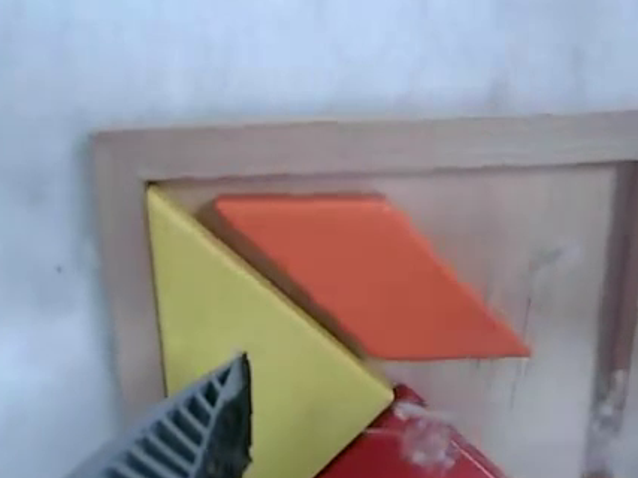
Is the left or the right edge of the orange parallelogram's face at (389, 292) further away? Right.
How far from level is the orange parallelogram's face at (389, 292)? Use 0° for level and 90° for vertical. 6 deg.
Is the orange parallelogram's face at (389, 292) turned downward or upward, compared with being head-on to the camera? Down.
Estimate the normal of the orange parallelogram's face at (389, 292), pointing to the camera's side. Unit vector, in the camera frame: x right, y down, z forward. (0.17, 0.34, -0.92)
